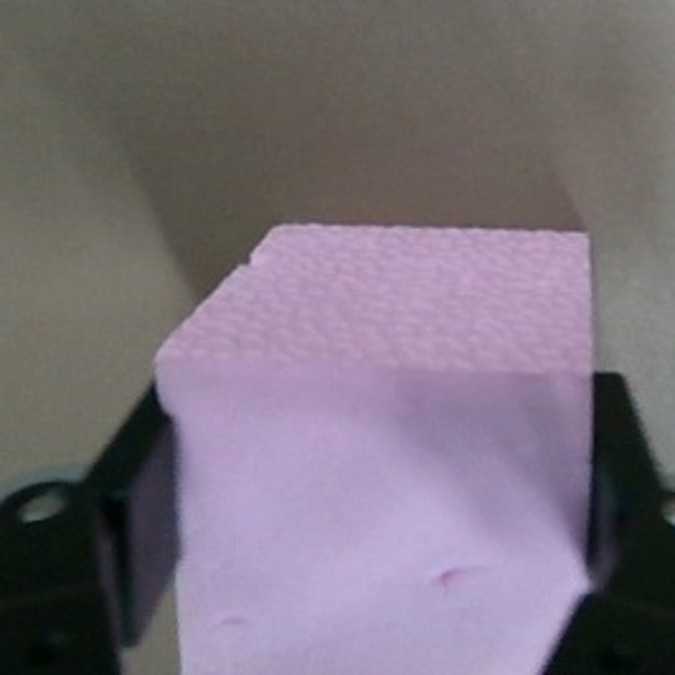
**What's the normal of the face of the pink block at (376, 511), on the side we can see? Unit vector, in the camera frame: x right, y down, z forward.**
(-0.19, 0.39, -0.90)

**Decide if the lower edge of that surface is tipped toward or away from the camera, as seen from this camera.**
Away.

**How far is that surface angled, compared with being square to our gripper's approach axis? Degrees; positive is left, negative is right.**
5

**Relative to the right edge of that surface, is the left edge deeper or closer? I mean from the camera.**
Deeper.

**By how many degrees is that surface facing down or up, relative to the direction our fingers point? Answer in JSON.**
{"direction": "down", "degrees": 3}

